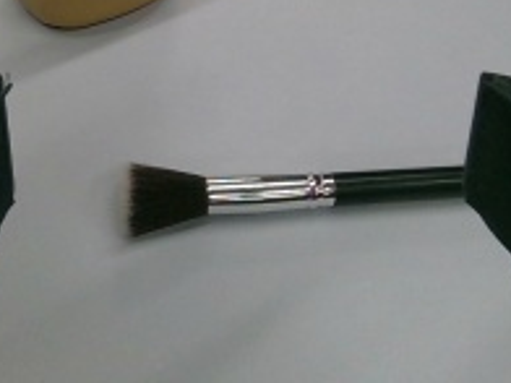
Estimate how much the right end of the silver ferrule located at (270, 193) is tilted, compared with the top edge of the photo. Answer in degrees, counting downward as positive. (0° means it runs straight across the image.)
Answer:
-3
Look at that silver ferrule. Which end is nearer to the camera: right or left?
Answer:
Left.
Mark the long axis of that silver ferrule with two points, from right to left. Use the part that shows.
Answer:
(335, 189) and (208, 196)
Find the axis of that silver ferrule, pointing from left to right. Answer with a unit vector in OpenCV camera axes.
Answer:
[0.99, -0.07, 0.15]
